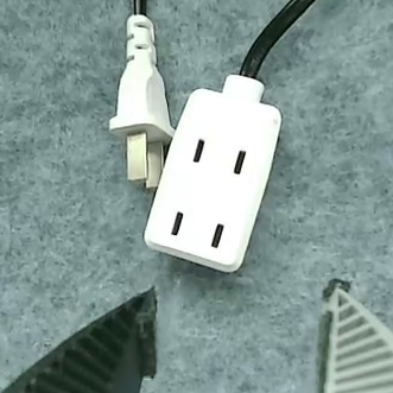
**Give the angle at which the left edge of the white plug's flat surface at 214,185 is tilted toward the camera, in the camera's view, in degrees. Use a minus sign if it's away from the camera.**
-3

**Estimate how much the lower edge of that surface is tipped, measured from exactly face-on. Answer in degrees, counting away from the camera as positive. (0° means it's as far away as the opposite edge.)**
-6

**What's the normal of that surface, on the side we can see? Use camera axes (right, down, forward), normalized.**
(-0.09, -0.09, -0.99)

